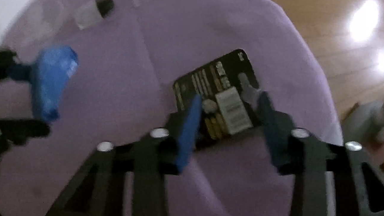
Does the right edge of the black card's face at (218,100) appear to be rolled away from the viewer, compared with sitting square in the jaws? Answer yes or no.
No.

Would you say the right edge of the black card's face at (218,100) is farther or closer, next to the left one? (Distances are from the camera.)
Closer.

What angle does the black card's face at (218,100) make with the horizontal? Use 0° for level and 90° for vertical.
16 degrees.

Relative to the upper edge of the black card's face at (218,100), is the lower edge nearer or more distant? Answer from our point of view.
Nearer.

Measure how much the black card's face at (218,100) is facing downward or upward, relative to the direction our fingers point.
41 degrees up.

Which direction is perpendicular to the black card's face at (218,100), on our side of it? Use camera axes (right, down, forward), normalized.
[-0.41, -0.17, -0.90]

